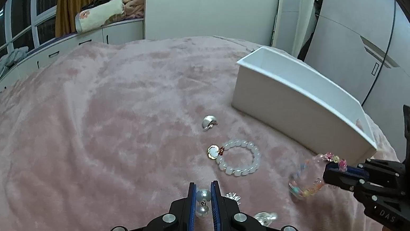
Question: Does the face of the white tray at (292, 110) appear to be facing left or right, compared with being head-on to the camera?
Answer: Left

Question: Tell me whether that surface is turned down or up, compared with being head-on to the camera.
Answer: Down

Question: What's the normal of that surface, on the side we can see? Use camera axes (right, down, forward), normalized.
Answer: [-0.54, 0.59, -0.60]

